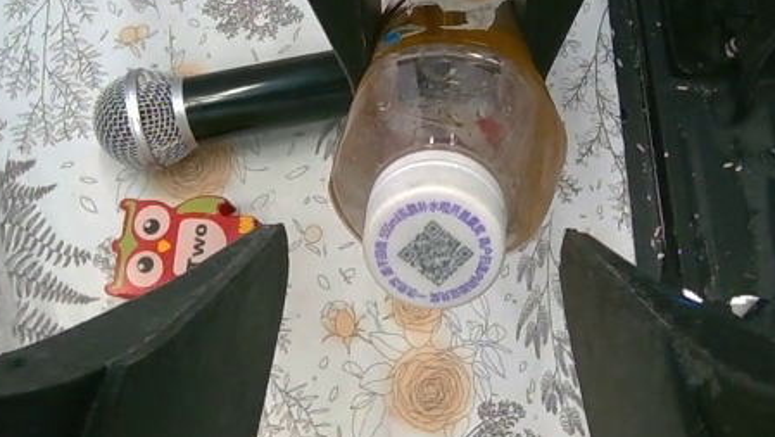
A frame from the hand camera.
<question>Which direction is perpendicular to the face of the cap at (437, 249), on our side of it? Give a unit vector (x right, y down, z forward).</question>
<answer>(-0.12, 0.50, -0.86)</answer>
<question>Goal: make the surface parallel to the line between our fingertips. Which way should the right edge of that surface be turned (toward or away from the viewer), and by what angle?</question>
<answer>Turn it 3 deg away from the viewer.</answer>
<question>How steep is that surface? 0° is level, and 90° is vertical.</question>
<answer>43 deg.</answer>
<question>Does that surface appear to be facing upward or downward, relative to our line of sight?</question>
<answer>Down.</answer>
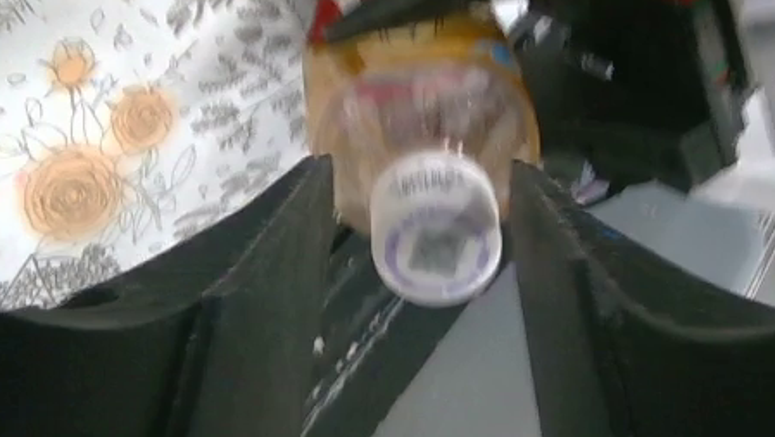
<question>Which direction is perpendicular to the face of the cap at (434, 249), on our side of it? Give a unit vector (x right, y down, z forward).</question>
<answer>(0.02, 0.54, -0.84)</answer>
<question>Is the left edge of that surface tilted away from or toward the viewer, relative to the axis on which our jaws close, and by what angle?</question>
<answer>4 deg toward.</answer>
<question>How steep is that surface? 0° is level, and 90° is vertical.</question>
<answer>41 deg.</answer>
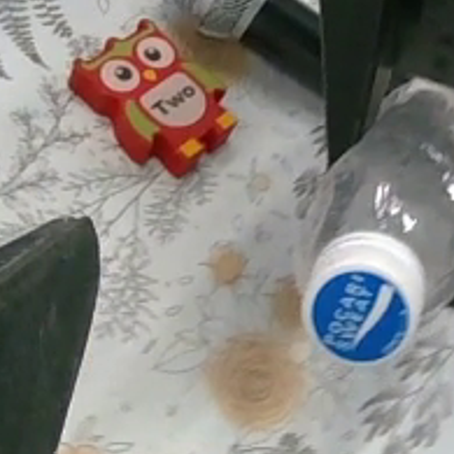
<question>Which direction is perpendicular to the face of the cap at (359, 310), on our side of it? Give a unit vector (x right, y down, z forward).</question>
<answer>(-0.27, 0.28, -0.92)</answer>
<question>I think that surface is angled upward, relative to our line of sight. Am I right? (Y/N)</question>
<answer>N</answer>
